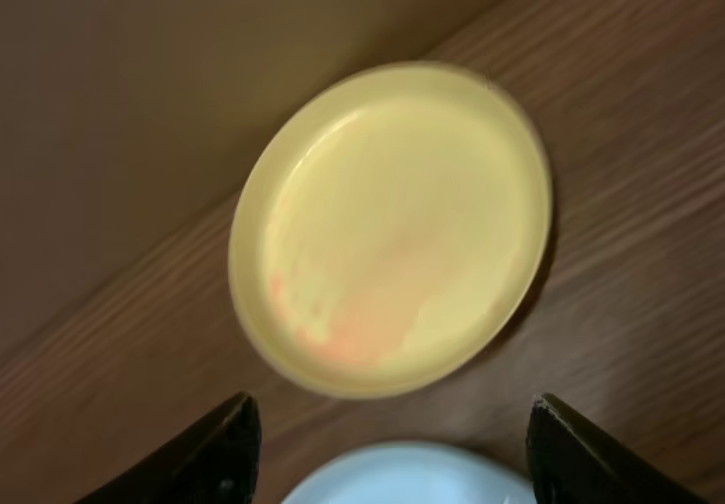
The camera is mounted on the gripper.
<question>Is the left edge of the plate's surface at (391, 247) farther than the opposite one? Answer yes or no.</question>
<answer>yes</answer>
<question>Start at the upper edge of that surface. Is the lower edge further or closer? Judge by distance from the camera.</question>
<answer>closer</answer>
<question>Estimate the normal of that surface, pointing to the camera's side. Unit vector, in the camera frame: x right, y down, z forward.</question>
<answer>(-0.45, -0.27, -0.85)</answer>
